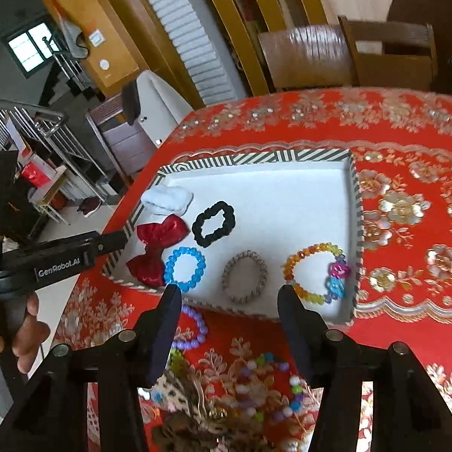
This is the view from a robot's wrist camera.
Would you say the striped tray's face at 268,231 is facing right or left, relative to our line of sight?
Left
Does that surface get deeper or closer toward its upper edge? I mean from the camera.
Deeper
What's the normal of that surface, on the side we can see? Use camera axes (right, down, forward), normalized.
[-0.36, -0.58, -0.73]
